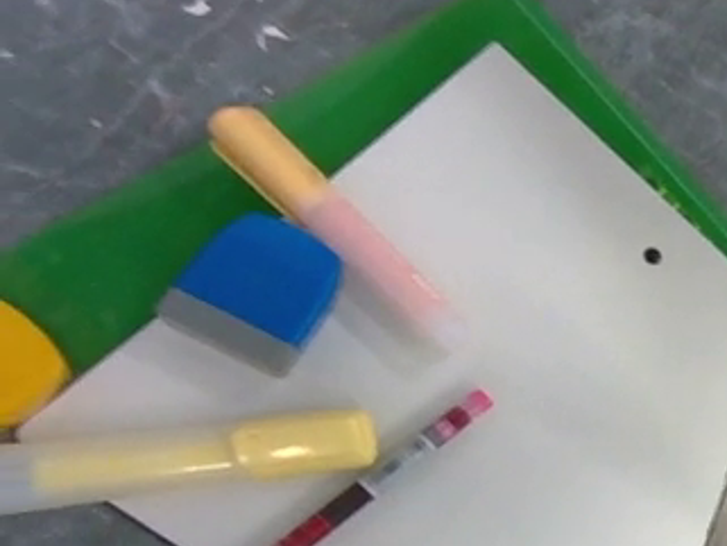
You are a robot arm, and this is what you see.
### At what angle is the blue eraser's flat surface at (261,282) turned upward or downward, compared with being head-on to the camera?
Up by 20°.

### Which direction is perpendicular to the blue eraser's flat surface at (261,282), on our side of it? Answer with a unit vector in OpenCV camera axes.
(0.06, -0.35, -0.94)

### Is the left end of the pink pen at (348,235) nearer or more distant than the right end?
More distant.

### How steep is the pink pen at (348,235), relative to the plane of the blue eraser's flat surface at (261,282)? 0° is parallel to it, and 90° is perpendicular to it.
3°.

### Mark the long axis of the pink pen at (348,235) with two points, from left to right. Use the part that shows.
(218,111) and (460,342)

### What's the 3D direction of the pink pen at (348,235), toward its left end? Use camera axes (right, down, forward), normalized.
(-0.66, -0.73, 0.18)

